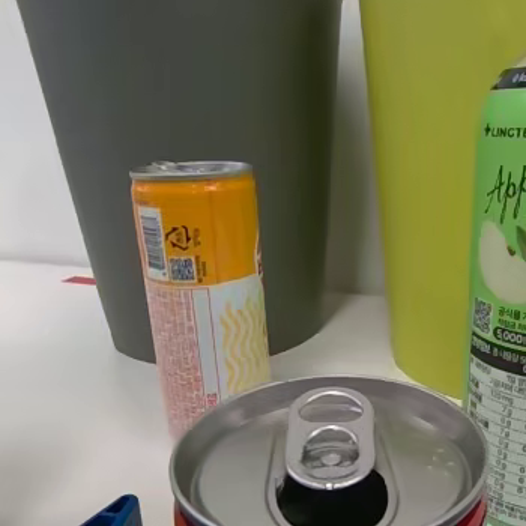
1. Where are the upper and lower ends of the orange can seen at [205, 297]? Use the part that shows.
[193, 161] and [218, 429]
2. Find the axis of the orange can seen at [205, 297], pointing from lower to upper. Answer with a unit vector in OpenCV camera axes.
x=-0.04, y=-0.96, z=-0.26
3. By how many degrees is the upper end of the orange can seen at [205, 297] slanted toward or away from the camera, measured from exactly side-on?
19 degrees toward the camera
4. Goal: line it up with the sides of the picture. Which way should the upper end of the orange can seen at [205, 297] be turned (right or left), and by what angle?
turn it 5 degrees right
